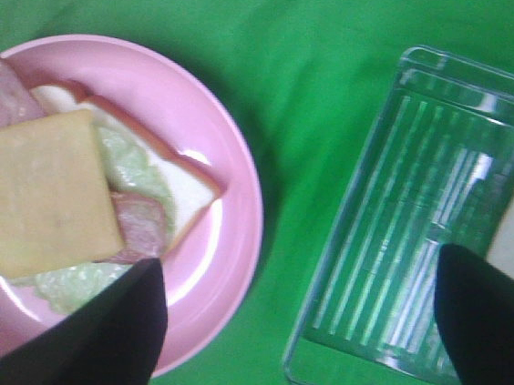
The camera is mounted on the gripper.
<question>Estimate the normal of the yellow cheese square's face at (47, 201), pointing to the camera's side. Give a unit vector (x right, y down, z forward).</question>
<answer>x=-0.17, y=0.20, z=-0.97</answer>
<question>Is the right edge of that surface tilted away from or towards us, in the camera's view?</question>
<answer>towards us</answer>
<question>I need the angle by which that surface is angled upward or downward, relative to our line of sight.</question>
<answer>14 degrees downward</answer>
